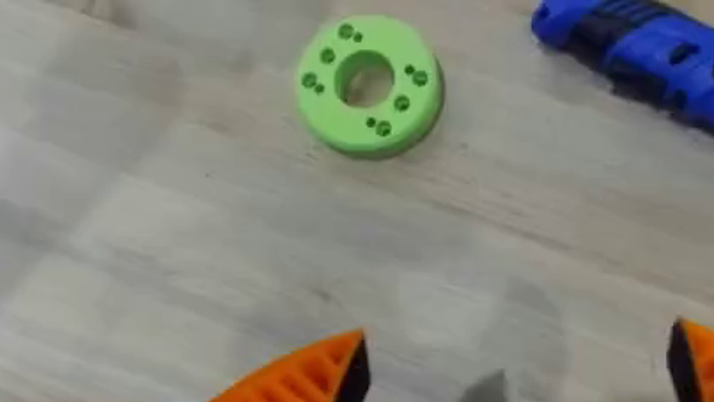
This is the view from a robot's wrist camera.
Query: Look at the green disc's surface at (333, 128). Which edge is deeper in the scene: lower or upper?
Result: The upper edge.
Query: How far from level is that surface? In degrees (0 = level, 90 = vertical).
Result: 0°.
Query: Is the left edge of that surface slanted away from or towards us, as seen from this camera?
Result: Away from us.
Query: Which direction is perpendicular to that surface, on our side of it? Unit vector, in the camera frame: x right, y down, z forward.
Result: (-0.29, -0.28, -0.92)
